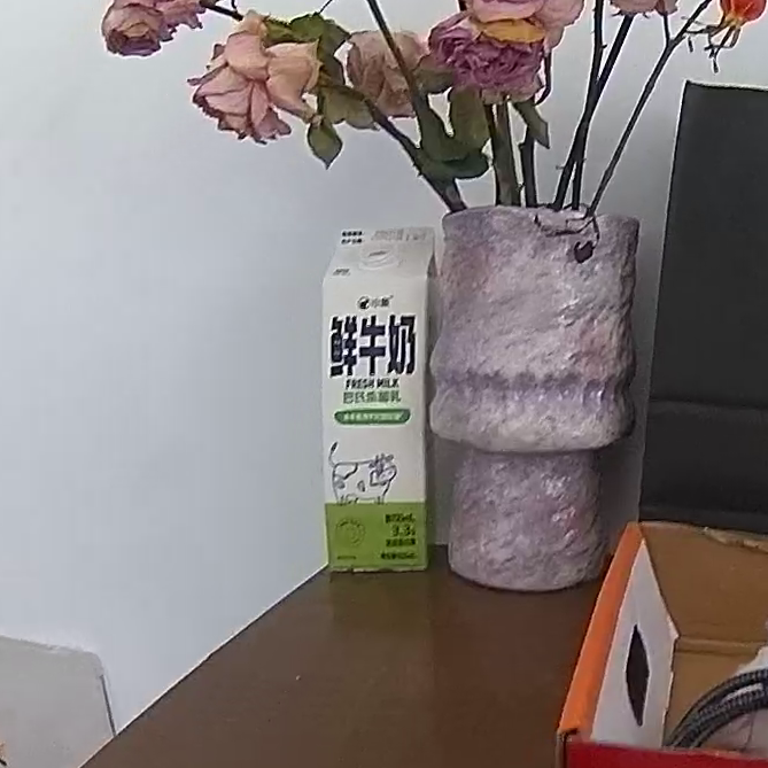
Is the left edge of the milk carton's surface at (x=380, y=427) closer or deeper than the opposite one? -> Deeper
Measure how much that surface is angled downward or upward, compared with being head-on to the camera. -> 9 degrees down
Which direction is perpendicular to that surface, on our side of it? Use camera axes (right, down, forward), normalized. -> (-0.17, 0.10, -0.98)
